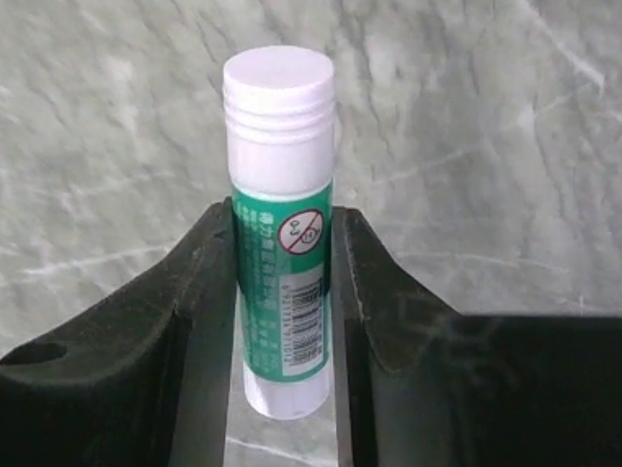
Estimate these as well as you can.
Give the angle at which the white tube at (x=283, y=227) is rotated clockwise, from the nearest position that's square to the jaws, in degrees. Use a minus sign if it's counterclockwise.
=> 0
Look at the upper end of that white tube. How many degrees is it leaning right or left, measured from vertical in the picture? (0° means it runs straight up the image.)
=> 2° left
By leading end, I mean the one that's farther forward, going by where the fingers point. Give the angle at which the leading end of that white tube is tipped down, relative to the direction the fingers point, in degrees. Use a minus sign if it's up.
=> -70
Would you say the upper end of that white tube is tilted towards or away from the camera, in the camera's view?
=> Towards
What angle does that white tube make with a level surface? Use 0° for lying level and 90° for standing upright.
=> 14°
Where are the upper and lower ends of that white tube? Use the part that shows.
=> (x=276, y=46) and (x=290, y=419)
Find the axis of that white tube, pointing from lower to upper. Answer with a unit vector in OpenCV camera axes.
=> [-0.01, -0.80, -0.60]
